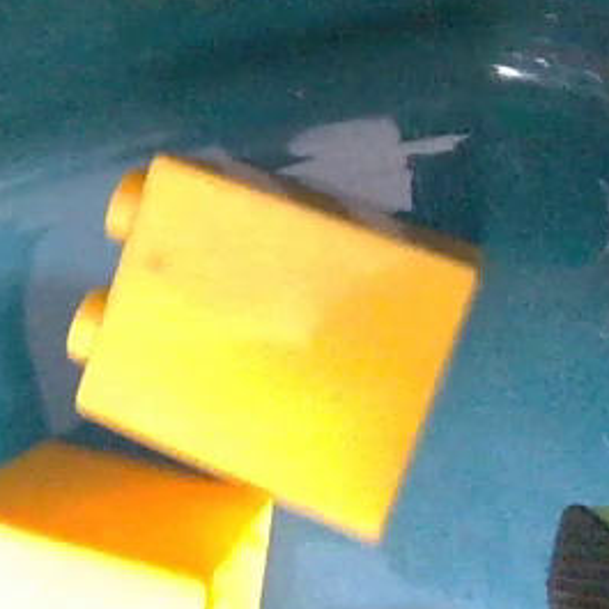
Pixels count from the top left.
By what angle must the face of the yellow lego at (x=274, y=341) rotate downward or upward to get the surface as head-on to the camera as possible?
Turn it 11 deg up.
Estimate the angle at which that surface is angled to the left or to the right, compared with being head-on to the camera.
14 deg left.
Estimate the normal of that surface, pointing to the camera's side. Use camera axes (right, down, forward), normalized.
[-0.20, 0.14, -0.97]
